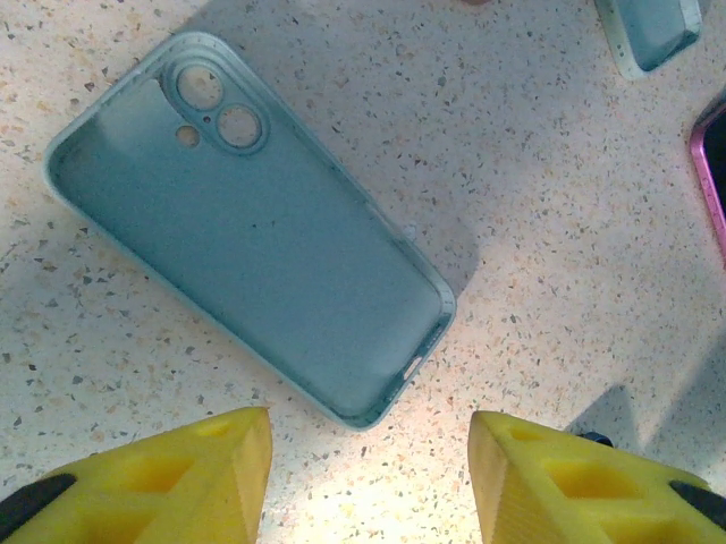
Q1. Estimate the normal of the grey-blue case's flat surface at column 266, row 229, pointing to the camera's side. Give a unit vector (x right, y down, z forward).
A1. x=0.43, y=0.02, z=-0.90

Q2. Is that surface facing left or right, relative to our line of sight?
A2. Right

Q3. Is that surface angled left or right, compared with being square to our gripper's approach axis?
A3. Right

